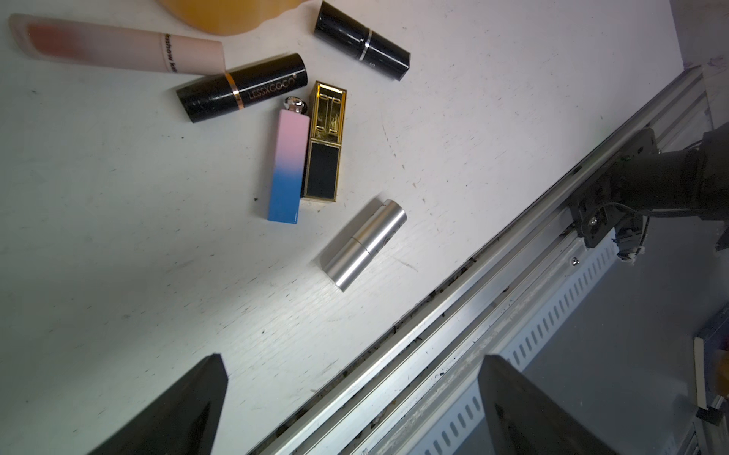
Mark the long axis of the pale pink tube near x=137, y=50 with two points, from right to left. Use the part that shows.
x=224, y=59 and x=13, y=36

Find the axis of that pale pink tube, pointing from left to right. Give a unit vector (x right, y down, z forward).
x=0.94, y=-0.07, z=0.33

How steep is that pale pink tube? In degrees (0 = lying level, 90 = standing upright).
3 degrees.

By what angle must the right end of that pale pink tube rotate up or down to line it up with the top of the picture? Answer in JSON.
{"turn": "up", "degrees": 6}

